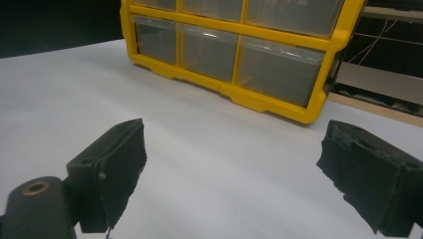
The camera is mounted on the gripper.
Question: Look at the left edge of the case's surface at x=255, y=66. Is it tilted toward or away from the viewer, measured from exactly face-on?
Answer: away from the viewer

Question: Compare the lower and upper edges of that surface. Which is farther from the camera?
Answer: the lower edge

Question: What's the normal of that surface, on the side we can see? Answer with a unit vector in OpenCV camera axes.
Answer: x=-0.57, y=0.39, z=-0.72

